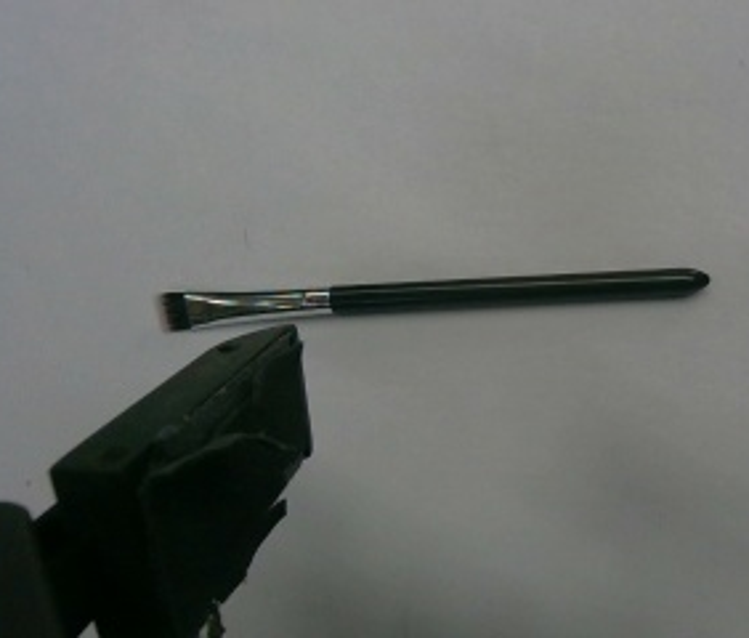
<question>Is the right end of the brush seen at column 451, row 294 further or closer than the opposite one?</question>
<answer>Closer.</answer>
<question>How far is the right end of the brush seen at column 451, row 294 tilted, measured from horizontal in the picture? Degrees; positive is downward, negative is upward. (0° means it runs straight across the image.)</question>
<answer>-3</answer>
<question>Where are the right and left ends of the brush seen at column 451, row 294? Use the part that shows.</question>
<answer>column 708, row 280 and column 161, row 311</answer>
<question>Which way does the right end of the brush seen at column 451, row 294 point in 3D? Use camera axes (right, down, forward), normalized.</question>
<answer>(0.96, -0.06, -0.27)</answer>
